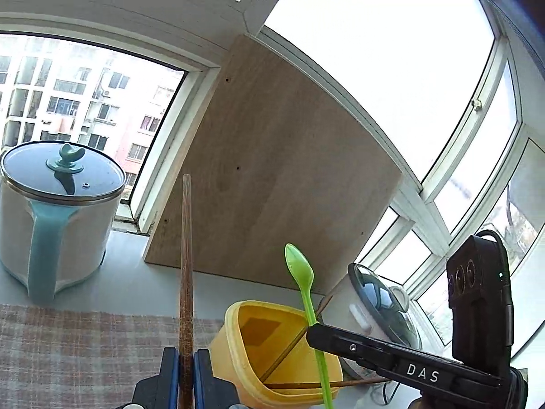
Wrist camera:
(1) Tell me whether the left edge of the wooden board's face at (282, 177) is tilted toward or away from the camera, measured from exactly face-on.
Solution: Toward.
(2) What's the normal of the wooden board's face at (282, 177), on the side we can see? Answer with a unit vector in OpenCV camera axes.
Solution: [0.52, 0.41, -0.75]
